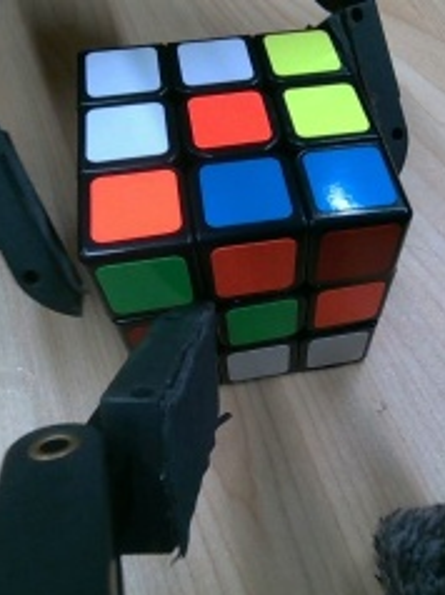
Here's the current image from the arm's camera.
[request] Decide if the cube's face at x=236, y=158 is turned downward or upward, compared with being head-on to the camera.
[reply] upward
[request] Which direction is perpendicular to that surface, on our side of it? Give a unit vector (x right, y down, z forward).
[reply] x=-0.08, y=-0.49, z=-0.87
